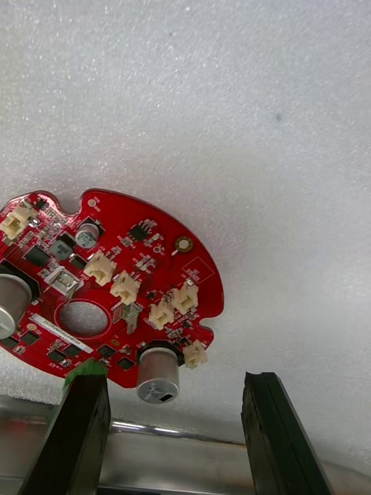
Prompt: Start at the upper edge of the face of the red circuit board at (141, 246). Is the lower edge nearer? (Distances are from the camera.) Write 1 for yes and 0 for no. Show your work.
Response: Normal (right, down, forward): (0.08, 0.54, -0.84)
Result: 0

